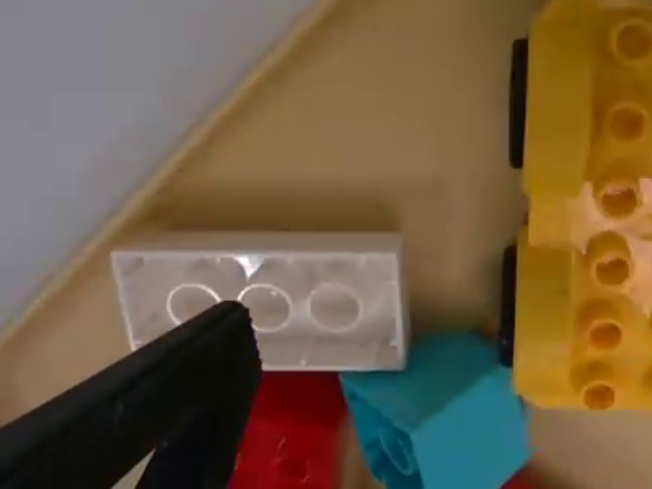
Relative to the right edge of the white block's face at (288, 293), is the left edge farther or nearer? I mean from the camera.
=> Farther.
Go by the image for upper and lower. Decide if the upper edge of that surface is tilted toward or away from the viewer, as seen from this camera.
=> Toward.
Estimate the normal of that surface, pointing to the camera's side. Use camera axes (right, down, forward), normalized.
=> [-0.28, 0.44, -0.86]
